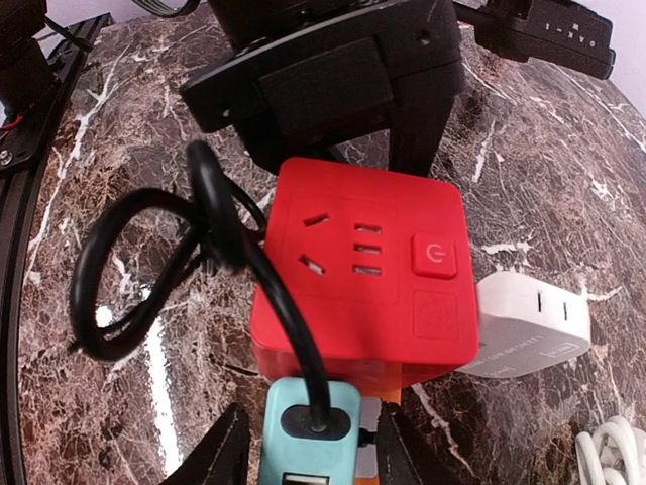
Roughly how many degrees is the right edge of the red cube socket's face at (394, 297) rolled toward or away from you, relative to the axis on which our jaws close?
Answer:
away from me by 5°
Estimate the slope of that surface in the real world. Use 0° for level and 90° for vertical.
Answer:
4°
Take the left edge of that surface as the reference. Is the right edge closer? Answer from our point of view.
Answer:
no
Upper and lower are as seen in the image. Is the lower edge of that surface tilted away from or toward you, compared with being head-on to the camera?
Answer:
toward me
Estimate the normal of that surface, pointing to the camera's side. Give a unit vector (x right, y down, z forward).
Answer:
[0.09, -0.44, -0.89]
